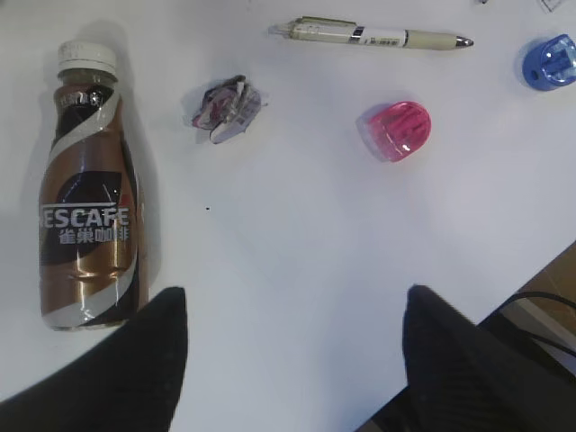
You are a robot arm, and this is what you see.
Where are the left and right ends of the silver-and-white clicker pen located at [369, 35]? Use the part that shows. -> [271, 25] and [472, 46]
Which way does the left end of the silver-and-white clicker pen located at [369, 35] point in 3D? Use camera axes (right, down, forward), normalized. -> [-0.99, -0.04, -0.15]
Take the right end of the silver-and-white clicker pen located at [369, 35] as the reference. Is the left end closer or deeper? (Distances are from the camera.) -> closer
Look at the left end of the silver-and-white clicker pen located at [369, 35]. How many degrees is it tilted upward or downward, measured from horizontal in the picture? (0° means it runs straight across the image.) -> 6 deg upward
